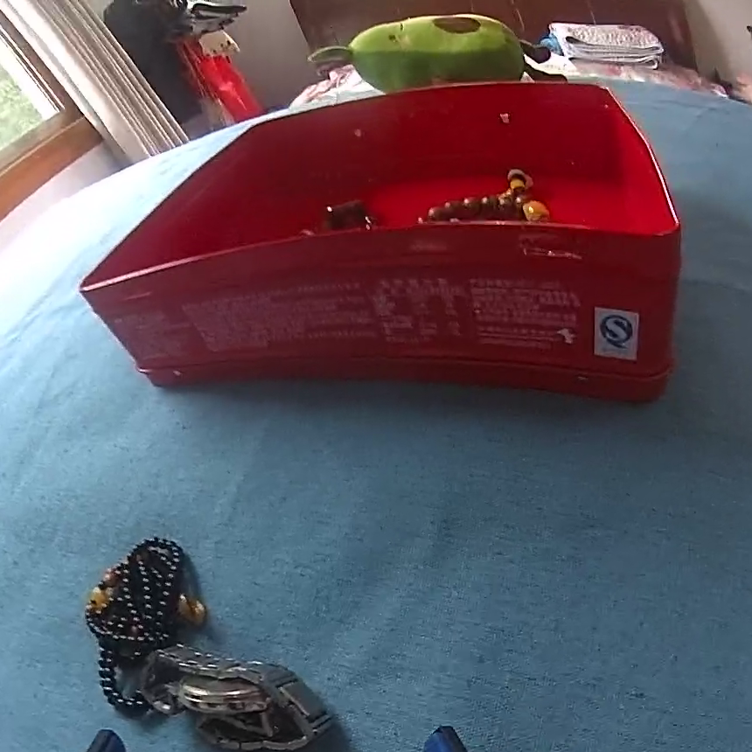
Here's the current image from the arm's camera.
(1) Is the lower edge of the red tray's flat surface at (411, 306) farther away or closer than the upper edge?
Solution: farther away
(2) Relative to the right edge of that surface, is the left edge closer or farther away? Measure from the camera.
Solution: farther away
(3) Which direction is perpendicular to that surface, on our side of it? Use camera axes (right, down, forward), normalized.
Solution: [-0.27, 0.66, -0.70]
